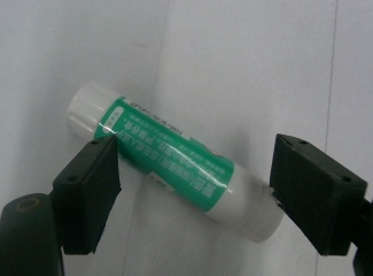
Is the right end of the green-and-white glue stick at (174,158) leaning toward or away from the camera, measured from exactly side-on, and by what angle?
1 degree away from the camera

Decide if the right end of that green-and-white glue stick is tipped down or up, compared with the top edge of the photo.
down

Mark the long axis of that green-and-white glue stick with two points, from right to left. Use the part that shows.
(277,227) and (77,92)

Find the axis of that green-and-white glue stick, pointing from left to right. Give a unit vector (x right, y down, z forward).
[0.83, 0.55, 0.00]

